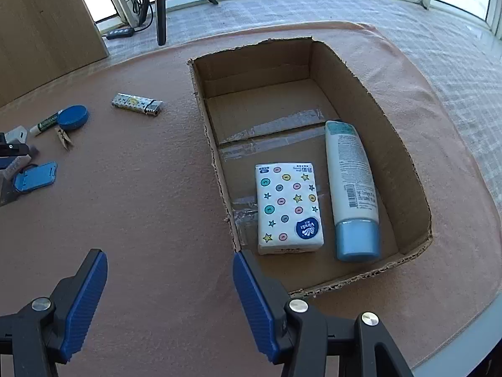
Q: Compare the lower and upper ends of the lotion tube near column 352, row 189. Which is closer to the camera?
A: lower
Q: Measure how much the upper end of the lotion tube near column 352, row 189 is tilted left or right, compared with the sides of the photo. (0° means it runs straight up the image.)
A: left by 8°
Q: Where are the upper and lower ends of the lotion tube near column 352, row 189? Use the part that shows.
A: column 337, row 118 and column 358, row 262
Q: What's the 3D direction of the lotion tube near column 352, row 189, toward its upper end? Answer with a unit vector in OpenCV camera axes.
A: [0.04, -0.88, 0.48]
